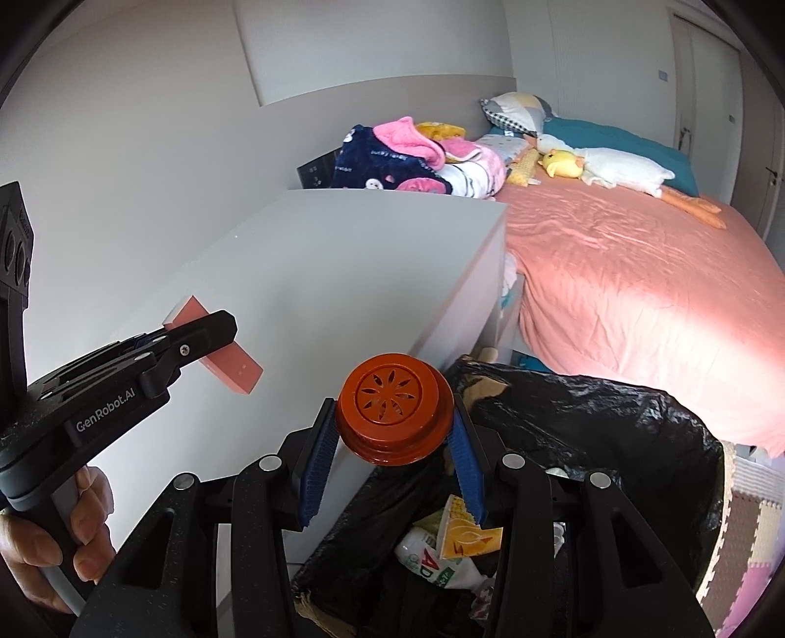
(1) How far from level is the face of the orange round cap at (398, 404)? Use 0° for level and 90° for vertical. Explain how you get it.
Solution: Normal (right, down, forward): [-0.12, -0.58, -0.81]
Up: [-0.17, -0.69, -0.70]
Result: 9 degrees.
